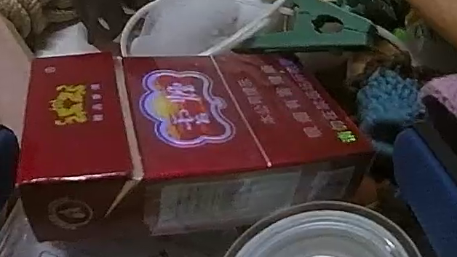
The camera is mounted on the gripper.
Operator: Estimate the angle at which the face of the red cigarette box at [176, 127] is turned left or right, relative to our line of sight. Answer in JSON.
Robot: {"direction": "right", "degrees": 6}
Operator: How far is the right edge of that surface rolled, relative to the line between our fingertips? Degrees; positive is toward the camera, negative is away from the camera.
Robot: -5
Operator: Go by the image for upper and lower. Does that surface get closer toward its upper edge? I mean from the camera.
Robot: No.
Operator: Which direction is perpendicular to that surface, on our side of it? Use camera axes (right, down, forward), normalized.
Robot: [0.13, -0.75, -0.65]
